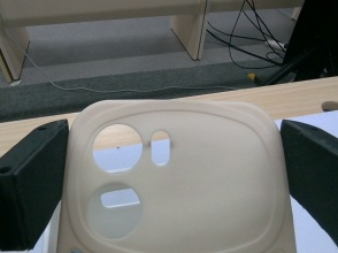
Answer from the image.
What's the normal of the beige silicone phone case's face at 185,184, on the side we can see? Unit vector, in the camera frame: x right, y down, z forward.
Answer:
x=0.06, y=-0.08, z=-1.00
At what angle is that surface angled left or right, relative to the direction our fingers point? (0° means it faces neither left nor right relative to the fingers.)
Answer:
0°
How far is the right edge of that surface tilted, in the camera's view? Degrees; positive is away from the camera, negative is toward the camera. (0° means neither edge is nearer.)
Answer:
7
